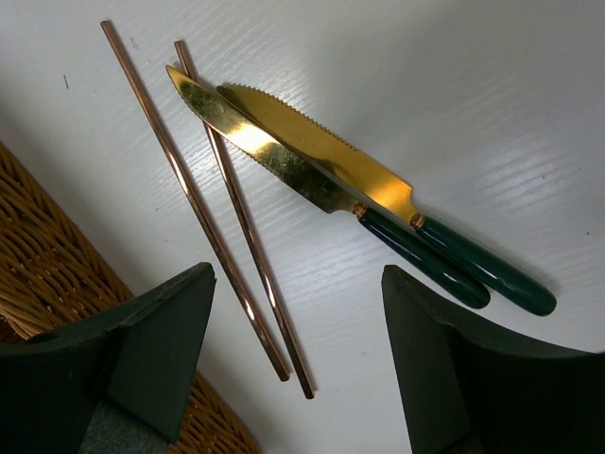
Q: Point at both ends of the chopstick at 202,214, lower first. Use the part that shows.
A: 288,380 and 104,21
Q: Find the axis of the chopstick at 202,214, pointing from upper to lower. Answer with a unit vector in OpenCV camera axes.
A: (0.35, 0.86, 0.36)
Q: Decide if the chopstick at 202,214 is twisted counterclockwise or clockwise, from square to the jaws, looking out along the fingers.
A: CCW
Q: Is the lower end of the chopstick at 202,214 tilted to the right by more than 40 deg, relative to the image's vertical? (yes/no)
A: No
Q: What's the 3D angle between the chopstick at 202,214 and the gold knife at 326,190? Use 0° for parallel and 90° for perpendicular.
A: 37 deg
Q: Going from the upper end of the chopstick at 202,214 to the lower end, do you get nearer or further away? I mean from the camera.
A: Further away
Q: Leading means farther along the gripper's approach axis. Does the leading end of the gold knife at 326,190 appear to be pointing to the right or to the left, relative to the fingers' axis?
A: Left
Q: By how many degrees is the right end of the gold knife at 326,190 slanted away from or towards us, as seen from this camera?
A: 5 deg away
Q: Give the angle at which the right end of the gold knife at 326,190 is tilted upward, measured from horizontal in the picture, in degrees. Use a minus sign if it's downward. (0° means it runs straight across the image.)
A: -35
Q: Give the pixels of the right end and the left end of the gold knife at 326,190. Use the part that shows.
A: 487,303 and 162,75
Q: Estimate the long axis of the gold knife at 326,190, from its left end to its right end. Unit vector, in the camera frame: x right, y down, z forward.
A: (0.82, 0.56, 0.07)
